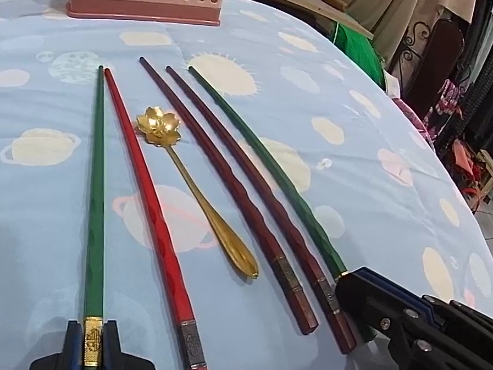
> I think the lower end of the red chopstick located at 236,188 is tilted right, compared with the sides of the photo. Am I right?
Yes.
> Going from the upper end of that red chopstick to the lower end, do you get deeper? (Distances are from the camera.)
No.
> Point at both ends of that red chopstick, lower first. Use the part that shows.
312,332 and 139,57
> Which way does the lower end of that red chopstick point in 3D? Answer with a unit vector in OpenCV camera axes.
x=0.48, y=0.72, z=-0.49
